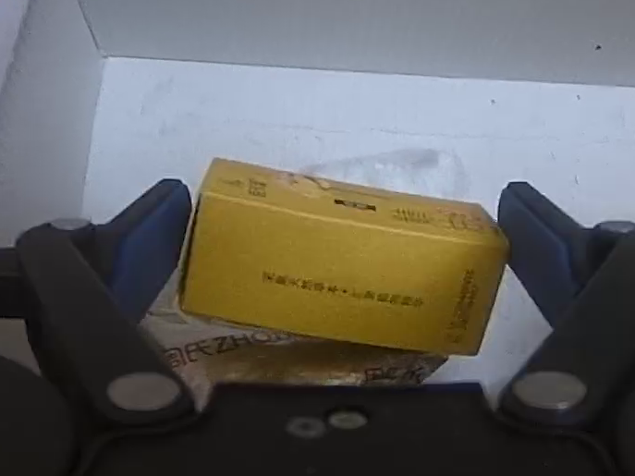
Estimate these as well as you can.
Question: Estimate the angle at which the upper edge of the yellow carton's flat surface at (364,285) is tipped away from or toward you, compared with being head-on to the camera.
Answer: 22 deg toward

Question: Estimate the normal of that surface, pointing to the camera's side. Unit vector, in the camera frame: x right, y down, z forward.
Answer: x=-0.02, y=0.30, z=-0.95

